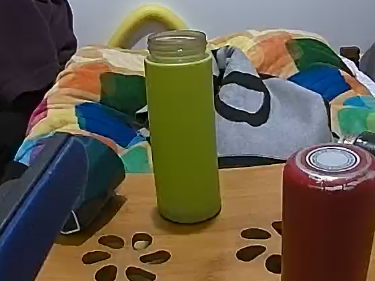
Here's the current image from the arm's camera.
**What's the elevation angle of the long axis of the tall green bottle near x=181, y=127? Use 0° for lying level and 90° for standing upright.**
87°

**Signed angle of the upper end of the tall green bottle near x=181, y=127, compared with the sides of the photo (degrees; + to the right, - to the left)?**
-3

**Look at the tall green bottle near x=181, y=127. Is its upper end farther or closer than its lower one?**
closer

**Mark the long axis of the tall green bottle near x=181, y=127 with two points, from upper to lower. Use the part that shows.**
x=177, y=29 and x=188, y=224

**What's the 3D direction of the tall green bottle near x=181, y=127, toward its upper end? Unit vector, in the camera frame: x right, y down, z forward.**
(-0.04, -0.92, -0.40)

